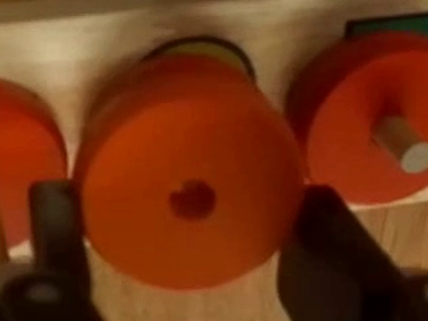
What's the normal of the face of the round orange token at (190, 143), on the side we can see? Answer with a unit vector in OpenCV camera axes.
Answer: x=0.20, y=0.33, z=-0.92
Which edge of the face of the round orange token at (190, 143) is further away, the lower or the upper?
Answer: Lower.
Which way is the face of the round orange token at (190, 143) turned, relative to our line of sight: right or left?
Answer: Right.
